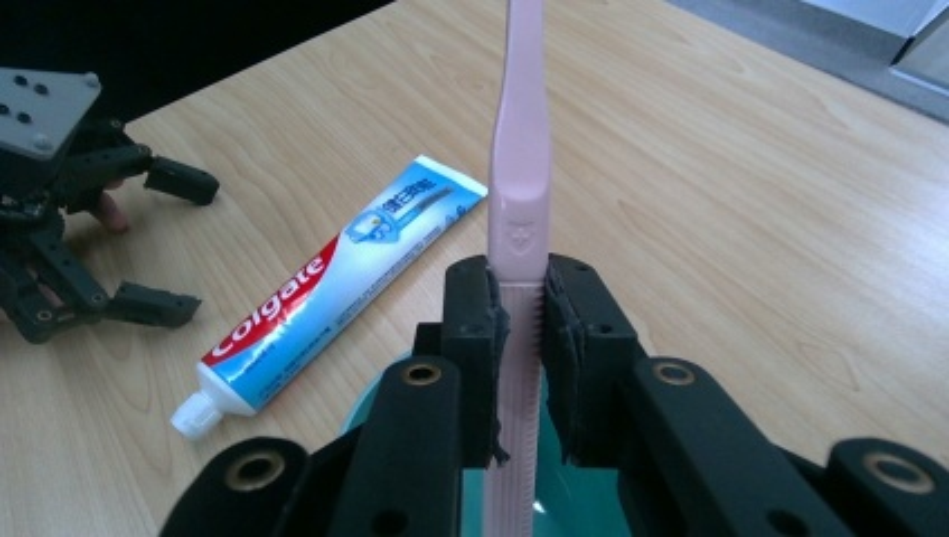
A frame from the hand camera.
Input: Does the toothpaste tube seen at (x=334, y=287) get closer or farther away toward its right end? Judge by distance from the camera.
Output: farther away
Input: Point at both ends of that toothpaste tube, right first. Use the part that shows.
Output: (x=462, y=162) and (x=184, y=435)
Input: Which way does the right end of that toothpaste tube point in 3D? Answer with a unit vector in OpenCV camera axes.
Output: (0.56, -0.67, 0.49)
